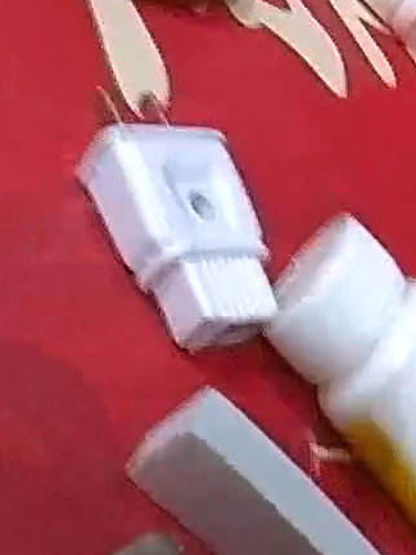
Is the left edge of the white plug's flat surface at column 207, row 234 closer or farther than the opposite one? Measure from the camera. Closer
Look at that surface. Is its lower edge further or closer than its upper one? Closer
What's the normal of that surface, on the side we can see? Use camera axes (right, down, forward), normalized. [0.54, -0.43, -0.73]
